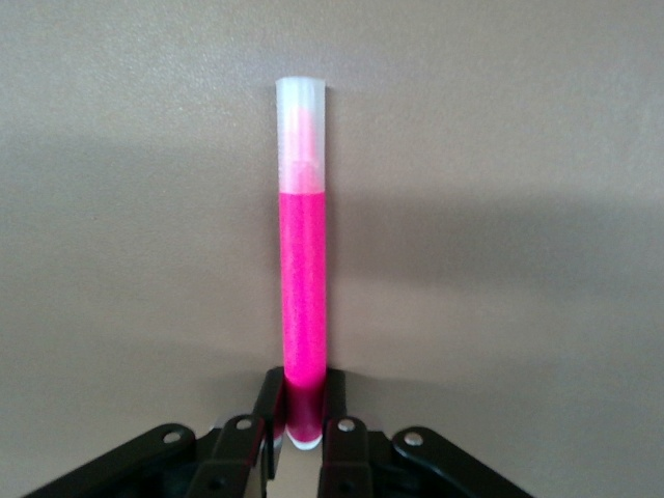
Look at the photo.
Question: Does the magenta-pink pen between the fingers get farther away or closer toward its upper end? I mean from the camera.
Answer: Closer.

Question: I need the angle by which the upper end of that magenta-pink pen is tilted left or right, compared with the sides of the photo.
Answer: 2° left.

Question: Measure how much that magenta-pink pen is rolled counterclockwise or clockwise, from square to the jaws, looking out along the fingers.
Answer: 0°.

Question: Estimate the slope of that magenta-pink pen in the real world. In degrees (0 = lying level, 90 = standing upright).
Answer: 2°.

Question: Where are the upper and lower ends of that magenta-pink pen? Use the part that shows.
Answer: (299,77) and (309,448)

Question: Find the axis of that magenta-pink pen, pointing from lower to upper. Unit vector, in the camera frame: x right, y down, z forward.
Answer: x=-0.01, y=-0.98, z=-0.20

